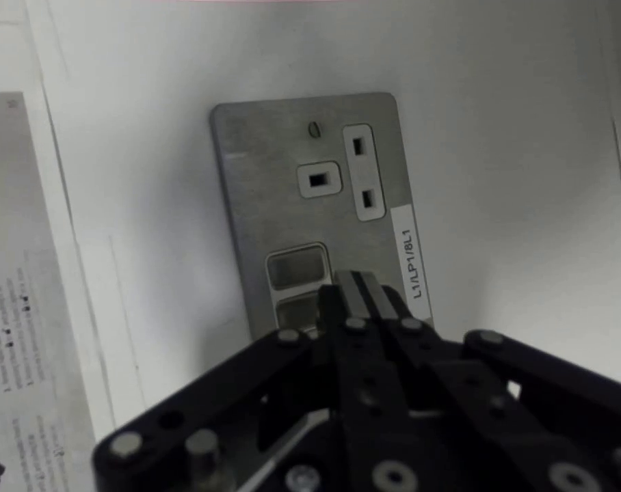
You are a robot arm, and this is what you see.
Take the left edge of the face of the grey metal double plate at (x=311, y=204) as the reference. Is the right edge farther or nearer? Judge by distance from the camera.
Farther
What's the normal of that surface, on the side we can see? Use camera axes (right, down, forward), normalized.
[0.50, -0.03, -0.87]
